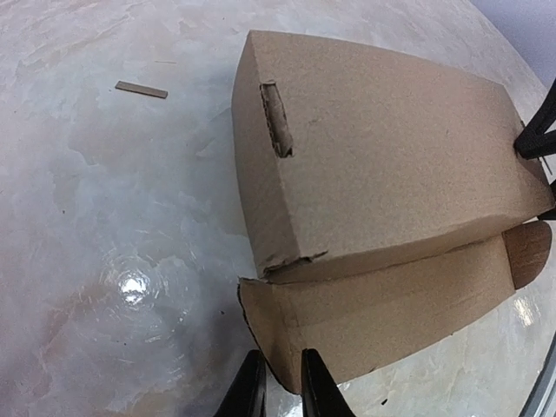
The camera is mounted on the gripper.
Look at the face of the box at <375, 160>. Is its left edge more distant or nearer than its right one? Nearer
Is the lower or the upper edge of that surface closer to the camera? Lower
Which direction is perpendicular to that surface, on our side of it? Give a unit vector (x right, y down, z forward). x=0.22, y=-0.31, z=-0.92
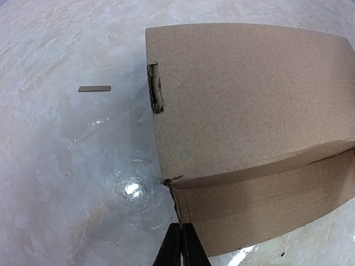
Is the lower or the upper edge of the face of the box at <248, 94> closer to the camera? Lower
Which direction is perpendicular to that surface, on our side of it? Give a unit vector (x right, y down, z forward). x=0.03, y=-0.32, z=-0.95
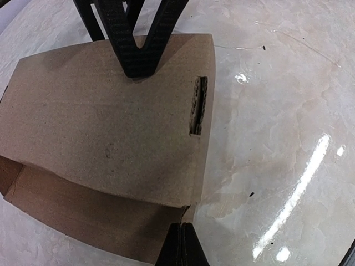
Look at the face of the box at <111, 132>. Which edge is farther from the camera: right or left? Left
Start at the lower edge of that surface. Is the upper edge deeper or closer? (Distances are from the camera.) Deeper
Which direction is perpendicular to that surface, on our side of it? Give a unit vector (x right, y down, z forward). x=-0.17, y=-0.27, z=-0.95
